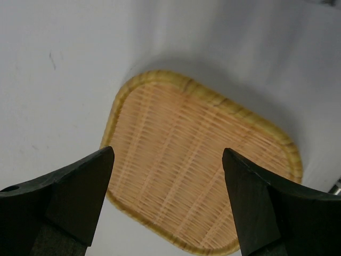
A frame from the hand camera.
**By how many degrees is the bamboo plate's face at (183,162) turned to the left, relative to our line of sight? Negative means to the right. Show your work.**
Normal (right, down, forward): x=-0.33, y=0.35, z=-0.87
Result: 19

